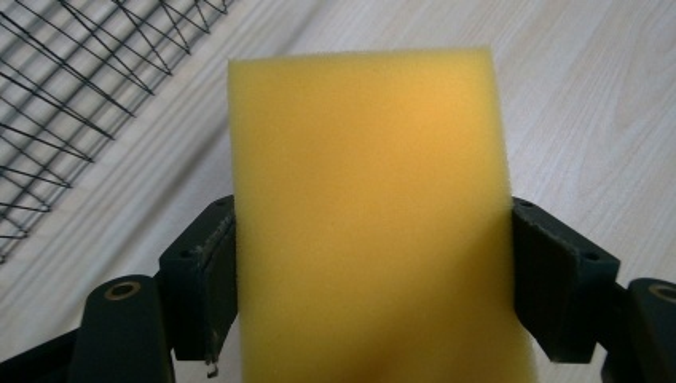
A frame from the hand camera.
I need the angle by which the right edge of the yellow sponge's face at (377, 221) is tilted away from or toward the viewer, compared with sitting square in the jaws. 2 degrees away from the viewer
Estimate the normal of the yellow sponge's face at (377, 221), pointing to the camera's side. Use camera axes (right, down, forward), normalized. [0.03, -0.04, -1.00]
